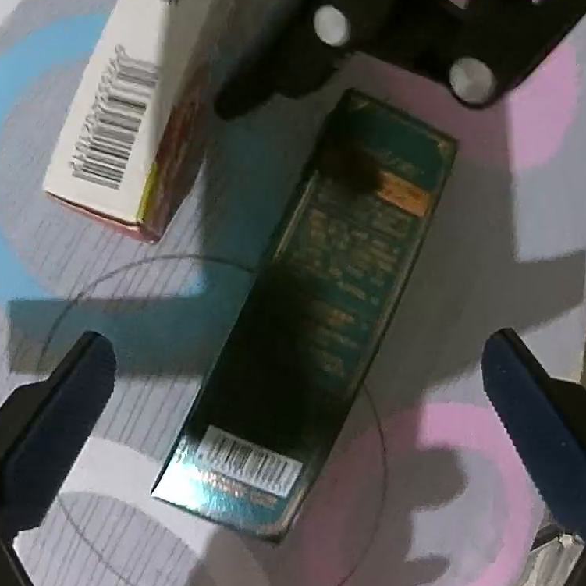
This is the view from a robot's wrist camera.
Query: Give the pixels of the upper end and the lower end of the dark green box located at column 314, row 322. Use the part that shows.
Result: column 402, row 110 and column 218, row 528
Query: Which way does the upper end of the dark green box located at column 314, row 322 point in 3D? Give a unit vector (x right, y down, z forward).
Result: (0.40, -0.92, -0.01)
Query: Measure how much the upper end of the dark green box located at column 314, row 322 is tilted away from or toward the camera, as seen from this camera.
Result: 3 degrees toward
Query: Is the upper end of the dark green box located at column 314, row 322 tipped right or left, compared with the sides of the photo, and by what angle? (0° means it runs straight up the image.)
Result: 24 degrees right
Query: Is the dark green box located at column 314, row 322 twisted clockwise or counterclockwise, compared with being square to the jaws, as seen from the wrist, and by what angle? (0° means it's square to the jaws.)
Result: 26 degrees clockwise
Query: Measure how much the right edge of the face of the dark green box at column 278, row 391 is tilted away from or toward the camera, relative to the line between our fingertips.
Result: 7 degrees away
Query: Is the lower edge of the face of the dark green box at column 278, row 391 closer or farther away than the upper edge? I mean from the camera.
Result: farther away
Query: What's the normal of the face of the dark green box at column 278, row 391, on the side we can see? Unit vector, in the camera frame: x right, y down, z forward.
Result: (0.12, 0.10, -0.99)
